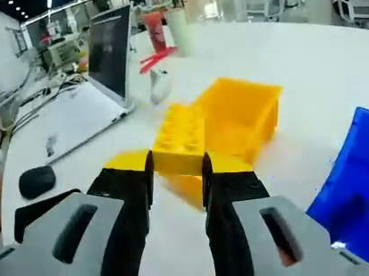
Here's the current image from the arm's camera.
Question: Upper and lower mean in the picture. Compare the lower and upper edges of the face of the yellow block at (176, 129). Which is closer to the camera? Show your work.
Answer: Normal (right, down, forward): [0.04, -0.78, -0.62]
Result: lower

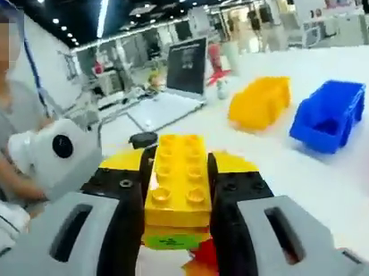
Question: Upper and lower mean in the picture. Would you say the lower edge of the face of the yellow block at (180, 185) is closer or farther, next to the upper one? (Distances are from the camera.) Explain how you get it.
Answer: Normal (right, down, forward): [0.04, -0.87, -0.49]
Result: closer

